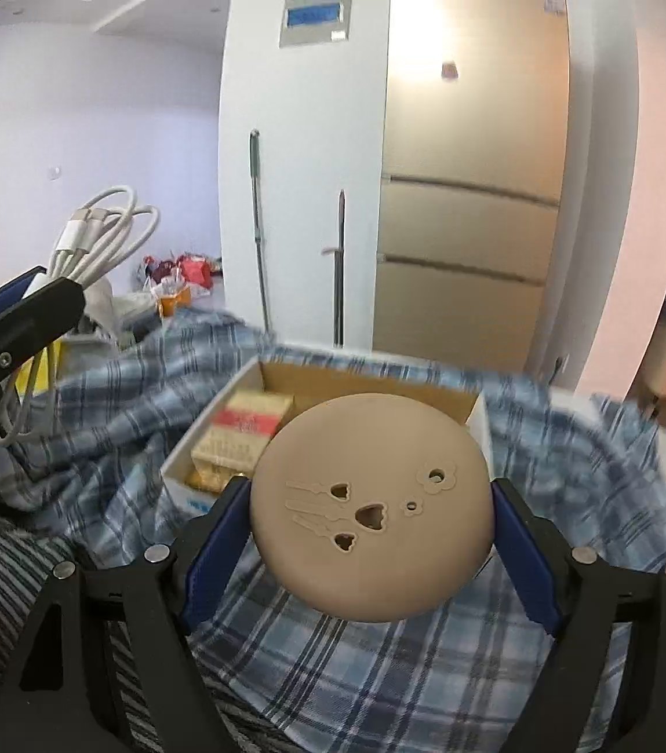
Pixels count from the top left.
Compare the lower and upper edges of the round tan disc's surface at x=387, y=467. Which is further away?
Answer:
The upper edge.
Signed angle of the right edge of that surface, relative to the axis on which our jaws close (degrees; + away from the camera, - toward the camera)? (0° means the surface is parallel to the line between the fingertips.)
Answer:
0
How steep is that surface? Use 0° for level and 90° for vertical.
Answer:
15°.
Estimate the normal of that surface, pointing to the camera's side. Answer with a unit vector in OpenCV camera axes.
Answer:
[-0.07, -0.67, -0.74]
